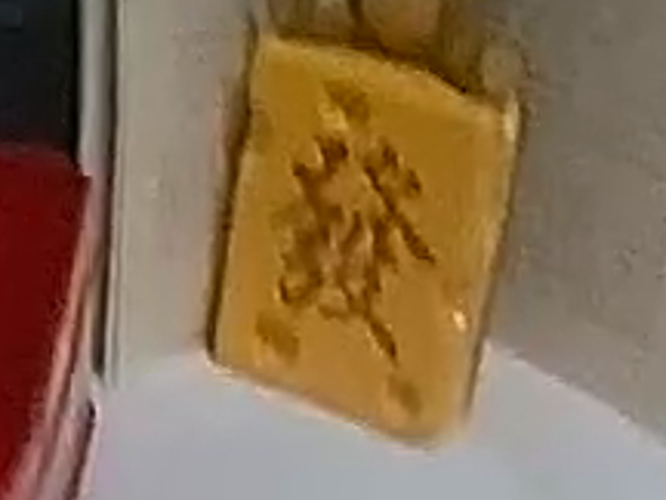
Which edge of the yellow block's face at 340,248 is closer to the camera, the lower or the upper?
Upper.
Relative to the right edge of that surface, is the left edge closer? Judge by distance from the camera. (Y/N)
N
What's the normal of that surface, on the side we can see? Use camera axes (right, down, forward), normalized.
x=-0.30, y=0.20, z=-0.93
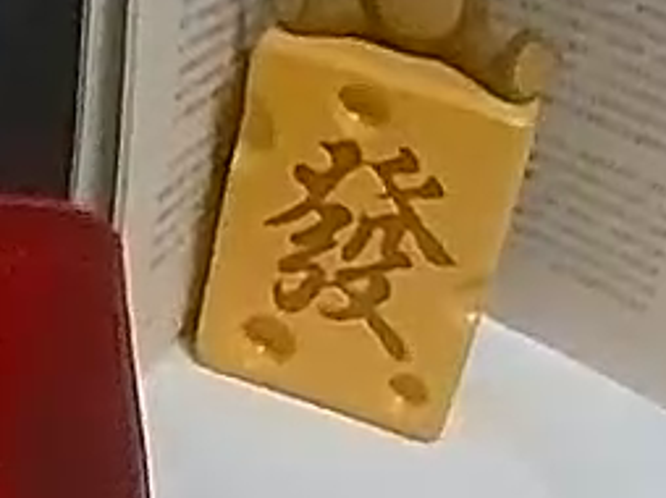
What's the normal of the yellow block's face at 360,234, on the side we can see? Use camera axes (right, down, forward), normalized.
x=-0.16, y=0.32, z=-0.93
